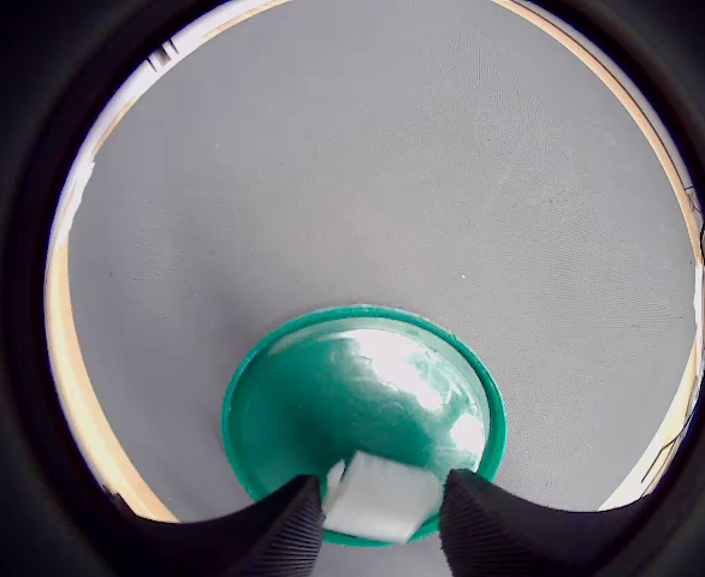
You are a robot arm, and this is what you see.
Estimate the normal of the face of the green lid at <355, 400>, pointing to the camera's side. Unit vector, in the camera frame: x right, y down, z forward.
[-0.06, -0.05, -1.00]
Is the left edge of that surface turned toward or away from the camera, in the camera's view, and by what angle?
3 deg away from the camera
